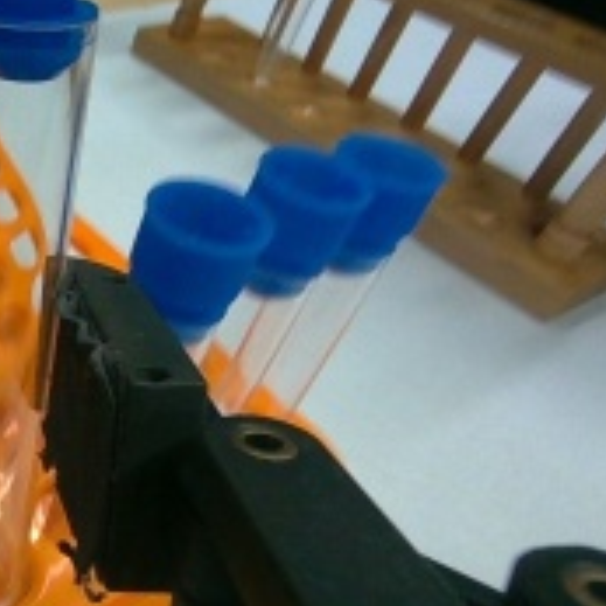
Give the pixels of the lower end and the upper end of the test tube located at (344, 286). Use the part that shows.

(265, 411) and (430, 148)

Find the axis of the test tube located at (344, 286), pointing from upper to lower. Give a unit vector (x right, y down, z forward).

(-0.39, 0.72, 0.58)

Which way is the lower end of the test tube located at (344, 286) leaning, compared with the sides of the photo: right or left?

left

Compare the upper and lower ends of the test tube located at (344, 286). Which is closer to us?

the upper end

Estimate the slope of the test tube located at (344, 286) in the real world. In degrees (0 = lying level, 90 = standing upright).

89 deg

